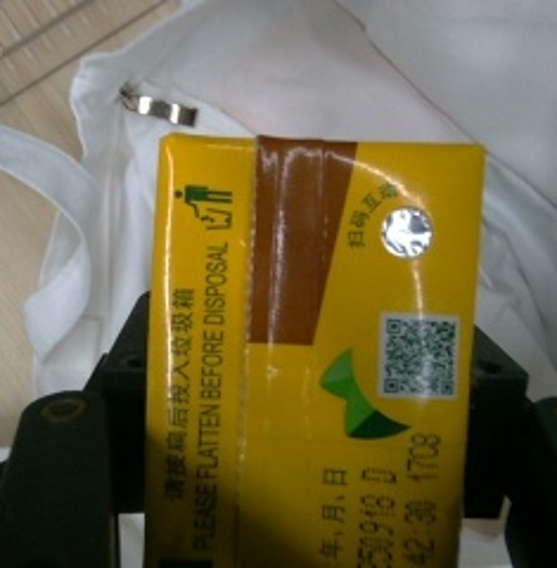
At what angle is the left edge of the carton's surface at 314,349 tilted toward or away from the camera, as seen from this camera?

Toward by 6°

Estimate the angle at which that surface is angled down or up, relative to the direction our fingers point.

Up by 14°

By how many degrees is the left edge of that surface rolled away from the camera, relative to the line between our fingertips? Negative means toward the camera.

3

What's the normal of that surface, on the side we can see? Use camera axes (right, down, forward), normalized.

(0.03, 0.05, -1.00)

